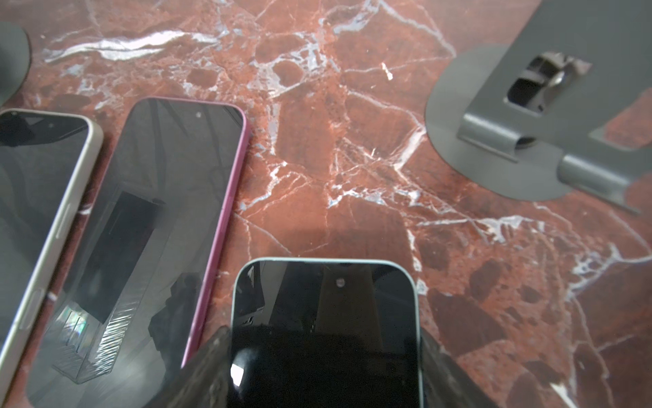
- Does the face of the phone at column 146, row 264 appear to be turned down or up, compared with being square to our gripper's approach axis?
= up
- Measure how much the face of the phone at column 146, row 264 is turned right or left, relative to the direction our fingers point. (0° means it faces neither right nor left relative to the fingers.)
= 8 degrees left
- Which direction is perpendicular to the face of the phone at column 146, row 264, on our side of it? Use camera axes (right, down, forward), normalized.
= [-0.06, -0.25, -0.97]
